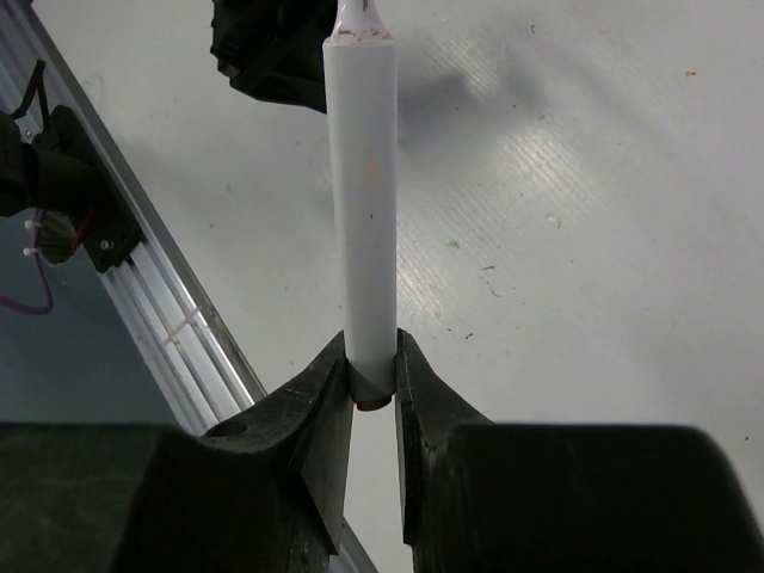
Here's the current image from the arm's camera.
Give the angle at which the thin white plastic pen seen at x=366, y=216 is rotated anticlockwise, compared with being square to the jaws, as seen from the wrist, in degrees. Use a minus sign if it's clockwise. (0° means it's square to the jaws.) 0
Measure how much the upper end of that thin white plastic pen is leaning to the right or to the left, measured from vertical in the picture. 3° to the left
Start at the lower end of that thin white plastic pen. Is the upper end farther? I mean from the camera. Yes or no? No
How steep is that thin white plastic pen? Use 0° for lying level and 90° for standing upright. 34°
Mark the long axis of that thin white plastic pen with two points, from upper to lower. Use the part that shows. x=356, y=0 and x=374, y=409
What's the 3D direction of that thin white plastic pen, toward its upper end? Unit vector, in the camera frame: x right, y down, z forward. [-0.02, -0.80, -0.59]
